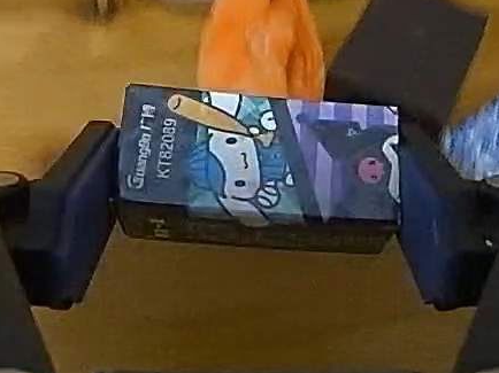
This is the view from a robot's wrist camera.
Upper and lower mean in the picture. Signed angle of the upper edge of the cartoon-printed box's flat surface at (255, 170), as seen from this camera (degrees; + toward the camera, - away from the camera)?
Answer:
-27
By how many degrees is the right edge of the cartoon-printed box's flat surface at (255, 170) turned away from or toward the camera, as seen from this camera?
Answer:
6 degrees away
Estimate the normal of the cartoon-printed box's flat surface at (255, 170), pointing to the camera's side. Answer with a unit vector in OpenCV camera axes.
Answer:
x=0.08, y=-0.43, z=-0.90
